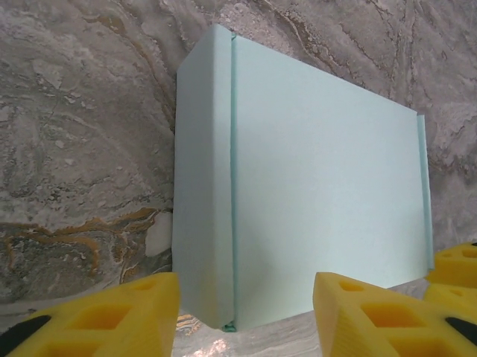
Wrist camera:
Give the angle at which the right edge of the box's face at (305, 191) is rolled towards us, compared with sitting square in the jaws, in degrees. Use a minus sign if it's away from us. -35
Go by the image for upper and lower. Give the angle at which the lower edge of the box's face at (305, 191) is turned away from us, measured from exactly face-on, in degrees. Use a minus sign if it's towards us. -5
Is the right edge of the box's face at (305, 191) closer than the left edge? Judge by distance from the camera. no
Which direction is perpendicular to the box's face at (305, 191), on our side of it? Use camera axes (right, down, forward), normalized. [0.55, -0.09, -0.83]
